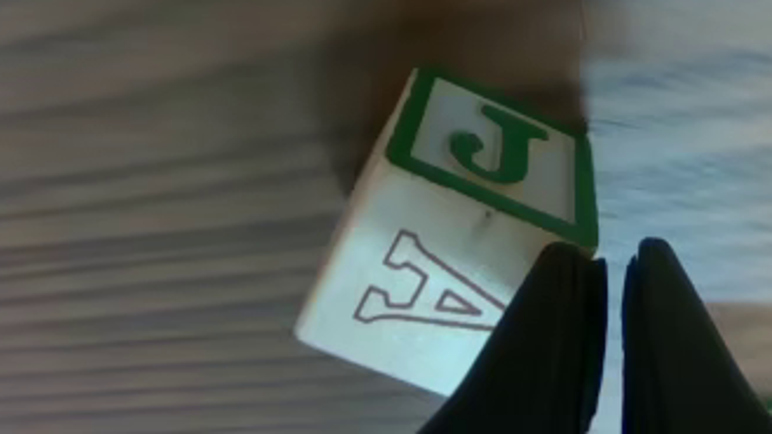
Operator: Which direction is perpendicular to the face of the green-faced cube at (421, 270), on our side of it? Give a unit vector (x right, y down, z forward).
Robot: x=-0.24, y=0.37, z=-0.90
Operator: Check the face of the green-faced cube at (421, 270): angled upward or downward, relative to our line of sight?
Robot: Down
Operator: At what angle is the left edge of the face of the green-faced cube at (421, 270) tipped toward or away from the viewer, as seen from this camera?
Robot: 13 degrees away
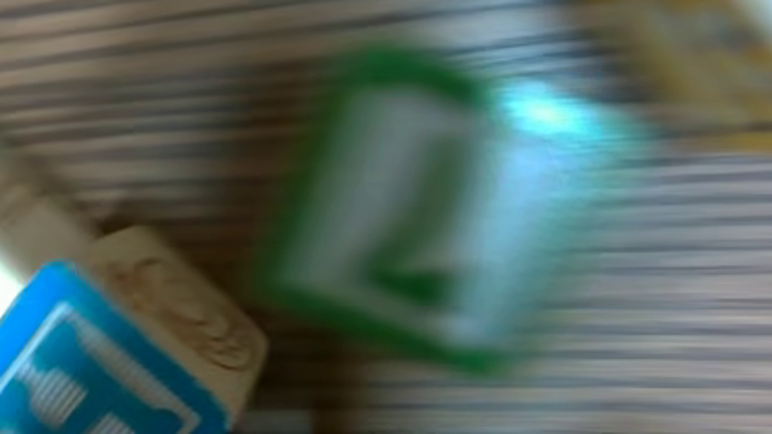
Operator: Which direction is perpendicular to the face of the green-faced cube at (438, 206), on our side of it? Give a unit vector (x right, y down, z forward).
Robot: x=0.03, y=0.11, z=-0.99
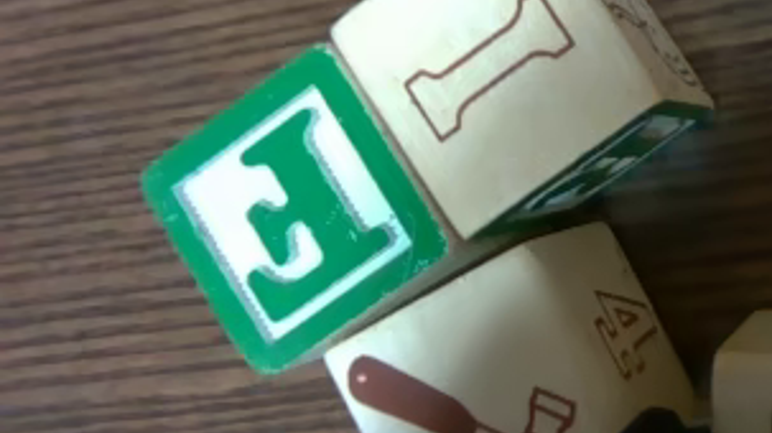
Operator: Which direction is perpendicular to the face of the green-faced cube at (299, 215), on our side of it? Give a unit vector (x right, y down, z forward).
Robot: x=-0.56, y=0.07, z=-0.83
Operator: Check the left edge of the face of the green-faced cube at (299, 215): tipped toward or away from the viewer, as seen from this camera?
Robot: Away
